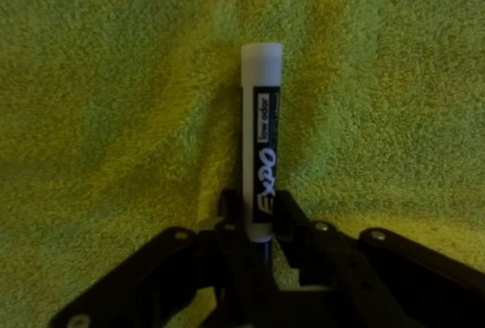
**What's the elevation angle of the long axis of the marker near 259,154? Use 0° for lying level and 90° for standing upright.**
0°

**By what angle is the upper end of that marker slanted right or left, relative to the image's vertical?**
1° right

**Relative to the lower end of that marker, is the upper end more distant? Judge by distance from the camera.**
no

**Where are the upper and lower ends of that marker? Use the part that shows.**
261,43 and 257,263

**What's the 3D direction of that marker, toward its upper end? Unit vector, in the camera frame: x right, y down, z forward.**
(0.00, -0.98, -0.19)

